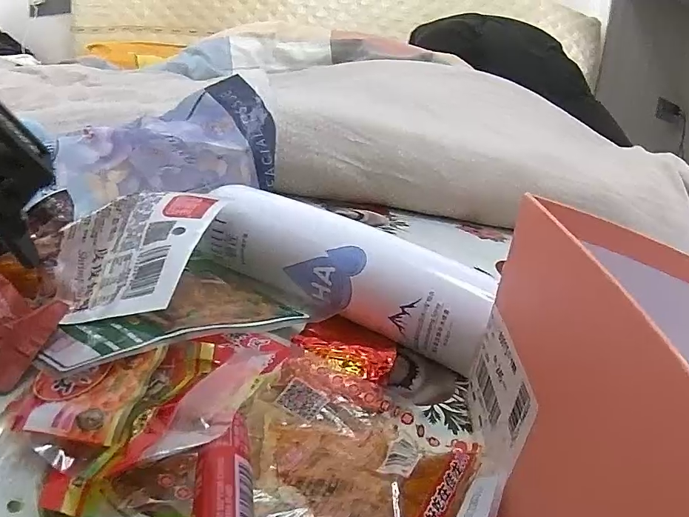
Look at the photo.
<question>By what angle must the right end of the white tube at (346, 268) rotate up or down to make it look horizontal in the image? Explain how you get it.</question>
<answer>Ends: right (486, 333); left (202, 213)
Result: Turn it 23° up</answer>
